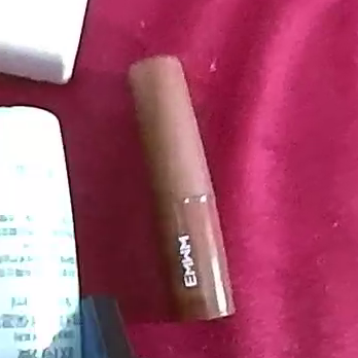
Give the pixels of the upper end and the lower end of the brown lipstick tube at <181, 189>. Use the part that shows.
<153, 57> and <205, 321>
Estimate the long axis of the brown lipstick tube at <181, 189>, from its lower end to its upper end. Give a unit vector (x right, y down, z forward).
x=-0.20, y=-0.97, z=0.16
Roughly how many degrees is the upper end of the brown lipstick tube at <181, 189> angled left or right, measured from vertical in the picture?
left by 11°
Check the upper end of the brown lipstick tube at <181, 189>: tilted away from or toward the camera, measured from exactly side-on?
away
